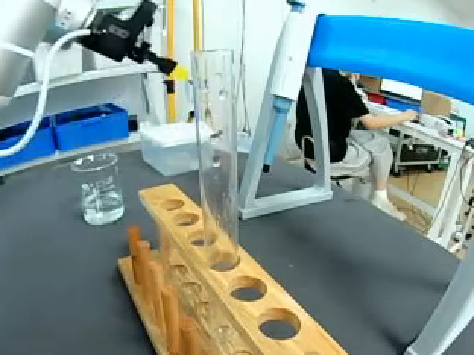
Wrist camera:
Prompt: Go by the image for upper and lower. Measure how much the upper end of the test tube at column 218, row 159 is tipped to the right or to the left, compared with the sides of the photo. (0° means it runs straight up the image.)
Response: to the left by 2 degrees

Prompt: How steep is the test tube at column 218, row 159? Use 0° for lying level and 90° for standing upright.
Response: 88 degrees

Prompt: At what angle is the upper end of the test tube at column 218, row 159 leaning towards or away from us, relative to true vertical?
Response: towards us by 1 degree

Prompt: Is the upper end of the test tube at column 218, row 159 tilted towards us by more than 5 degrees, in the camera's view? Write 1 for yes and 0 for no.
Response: 1

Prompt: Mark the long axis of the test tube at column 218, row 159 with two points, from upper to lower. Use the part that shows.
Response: column 213, row 49 and column 221, row 270

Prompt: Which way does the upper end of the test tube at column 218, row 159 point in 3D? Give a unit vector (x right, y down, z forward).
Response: (0.00, -0.92, -0.39)

